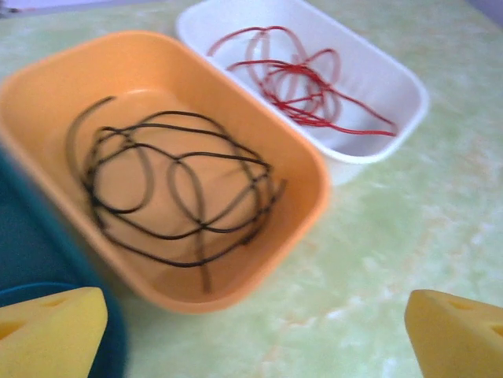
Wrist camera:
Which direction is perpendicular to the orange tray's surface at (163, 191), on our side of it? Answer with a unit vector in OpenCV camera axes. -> x=0.16, y=-0.49, z=-0.86
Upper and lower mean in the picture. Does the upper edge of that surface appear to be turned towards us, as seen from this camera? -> no
